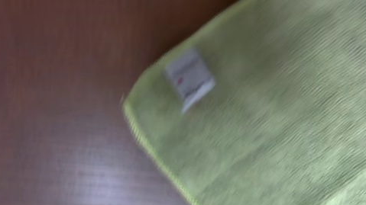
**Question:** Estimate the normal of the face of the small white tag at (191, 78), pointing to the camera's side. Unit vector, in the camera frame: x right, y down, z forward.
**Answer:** [0.04, 0.04, -1.00]

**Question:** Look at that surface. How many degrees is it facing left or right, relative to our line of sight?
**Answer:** 4° right

